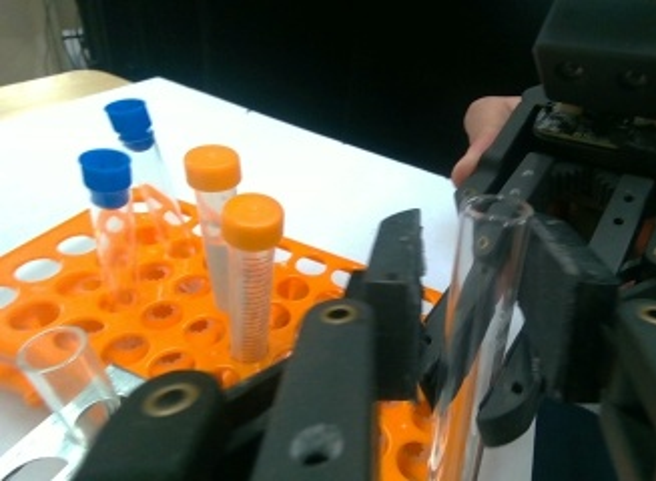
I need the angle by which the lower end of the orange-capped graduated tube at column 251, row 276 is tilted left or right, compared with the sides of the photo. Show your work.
Ends: lower column 248, row 362; upper column 253, row 193
Result: 2 degrees left.
